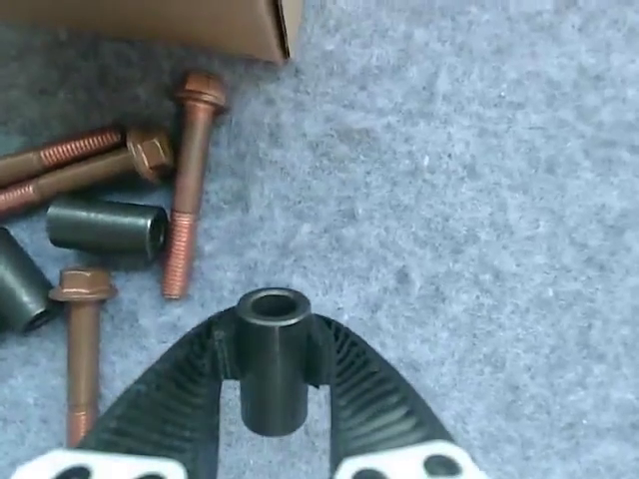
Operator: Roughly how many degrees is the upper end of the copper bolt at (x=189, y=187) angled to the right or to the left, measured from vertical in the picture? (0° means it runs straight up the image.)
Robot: right by 9°
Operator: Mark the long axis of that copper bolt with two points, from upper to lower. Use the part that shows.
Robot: (x=206, y=72) and (x=172, y=299)
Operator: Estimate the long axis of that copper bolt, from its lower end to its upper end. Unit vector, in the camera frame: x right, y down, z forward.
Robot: (0.16, -0.99, -0.04)
